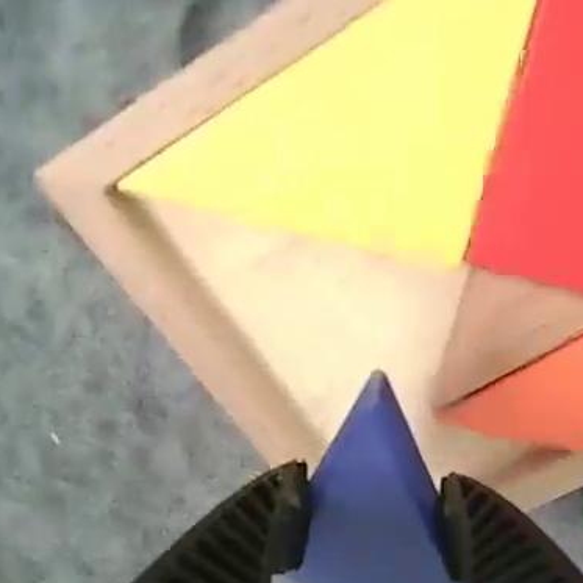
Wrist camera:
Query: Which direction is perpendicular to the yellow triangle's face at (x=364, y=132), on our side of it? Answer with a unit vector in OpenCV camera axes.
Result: [-0.09, 0.31, -0.95]
